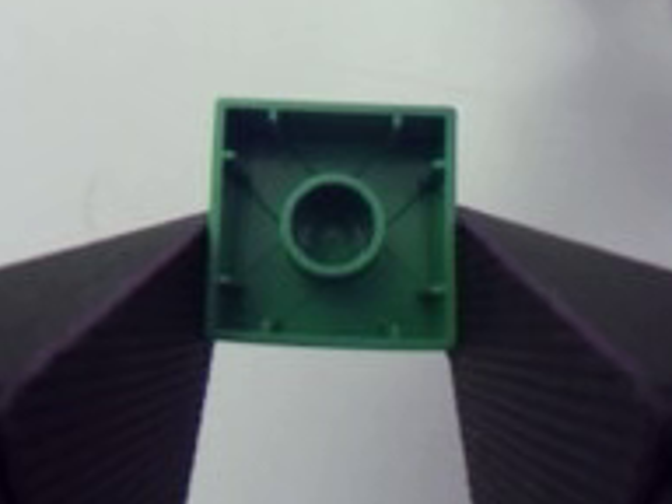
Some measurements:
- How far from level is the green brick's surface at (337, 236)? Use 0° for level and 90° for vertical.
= 19 deg
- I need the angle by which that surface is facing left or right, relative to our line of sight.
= right by 1 deg
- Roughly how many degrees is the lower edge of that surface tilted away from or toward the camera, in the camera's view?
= toward the camera by 7 deg
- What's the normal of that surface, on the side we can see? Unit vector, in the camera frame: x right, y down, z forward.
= [0.02, -0.11, -0.99]
